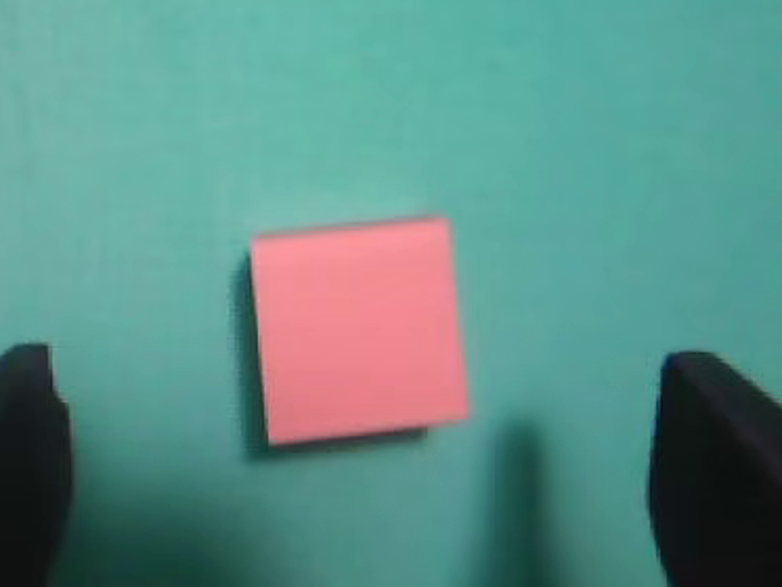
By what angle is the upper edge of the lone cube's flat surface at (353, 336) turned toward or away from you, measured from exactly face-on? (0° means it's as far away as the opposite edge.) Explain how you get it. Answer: Normal (right, down, forward): [0.08, 0.09, -0.99]
Result: 7° toward me.
